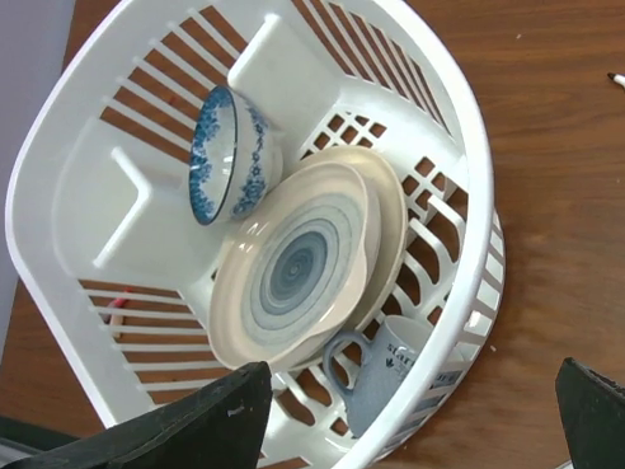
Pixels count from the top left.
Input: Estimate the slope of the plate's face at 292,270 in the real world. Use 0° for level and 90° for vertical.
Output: 22°
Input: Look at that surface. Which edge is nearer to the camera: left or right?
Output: Right
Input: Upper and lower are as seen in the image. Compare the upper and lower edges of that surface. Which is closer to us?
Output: Lower
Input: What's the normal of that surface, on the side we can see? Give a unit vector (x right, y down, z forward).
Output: x=-0.71, y=-0.48, z=-0.52
